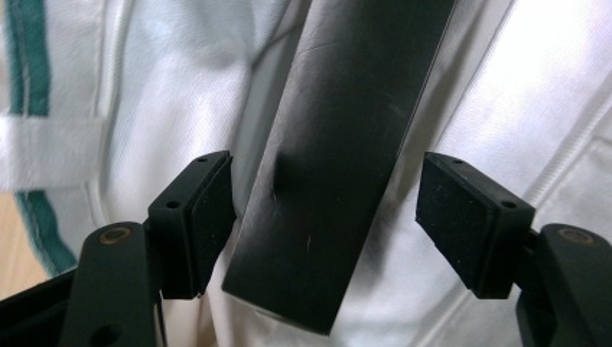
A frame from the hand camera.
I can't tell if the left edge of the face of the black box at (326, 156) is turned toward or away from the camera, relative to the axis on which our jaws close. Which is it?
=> Away from the camera
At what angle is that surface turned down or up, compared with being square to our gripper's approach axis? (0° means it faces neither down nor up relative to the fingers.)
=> 10° up
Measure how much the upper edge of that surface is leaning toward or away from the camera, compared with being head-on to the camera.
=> 4° toward the camera
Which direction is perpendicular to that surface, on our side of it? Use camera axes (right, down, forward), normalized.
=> (-0.18, 0.13, -0.98)
